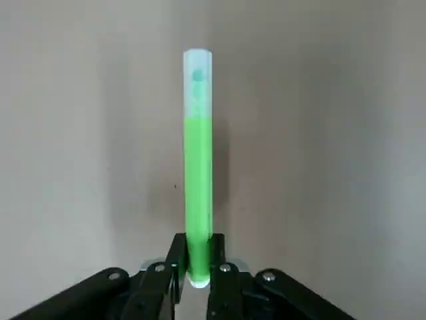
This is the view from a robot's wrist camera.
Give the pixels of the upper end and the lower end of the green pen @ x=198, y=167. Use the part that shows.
x=197, y=49 and x=199, y=287
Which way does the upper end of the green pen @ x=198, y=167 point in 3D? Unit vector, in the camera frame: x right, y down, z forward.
x=0.00, y=-1.00, z=-0.06
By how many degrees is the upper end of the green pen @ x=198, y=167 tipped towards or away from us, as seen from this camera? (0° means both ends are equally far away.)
6 degrees towards us.
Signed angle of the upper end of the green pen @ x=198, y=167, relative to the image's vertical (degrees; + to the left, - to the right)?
0
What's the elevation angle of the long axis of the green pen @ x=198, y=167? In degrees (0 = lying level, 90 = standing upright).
1 degree.
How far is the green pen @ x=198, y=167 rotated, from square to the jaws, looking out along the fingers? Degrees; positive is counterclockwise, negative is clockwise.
0
